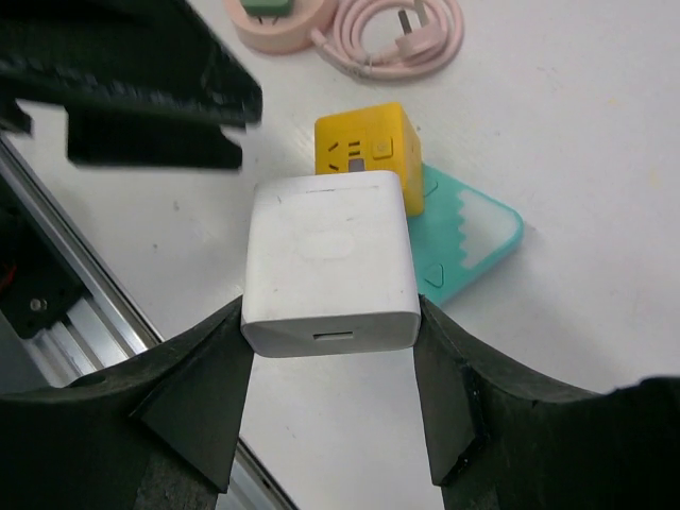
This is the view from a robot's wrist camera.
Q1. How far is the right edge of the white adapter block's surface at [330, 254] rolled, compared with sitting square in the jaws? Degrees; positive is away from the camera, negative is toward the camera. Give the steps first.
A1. Normal (right, down, forward): [-0.08, -0.52, -0.85]
Line between the fingertips: [1.00, 0.00, -0.03]
Result: -3

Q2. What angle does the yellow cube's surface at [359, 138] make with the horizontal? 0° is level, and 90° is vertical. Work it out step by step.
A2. Normal (right, down, forward): [-0.37, -0.14, -0.92]
Up: [-0.17, -0.14, -0.98]
Result: 12°

